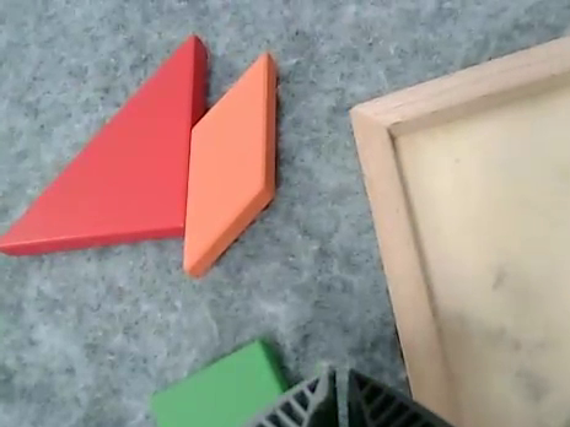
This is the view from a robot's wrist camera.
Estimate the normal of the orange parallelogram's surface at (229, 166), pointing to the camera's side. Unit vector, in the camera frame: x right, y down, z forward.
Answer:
(-0.44, -0.38, -0.82)
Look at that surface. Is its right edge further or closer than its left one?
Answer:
Closer.
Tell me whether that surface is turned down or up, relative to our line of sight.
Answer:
Up.
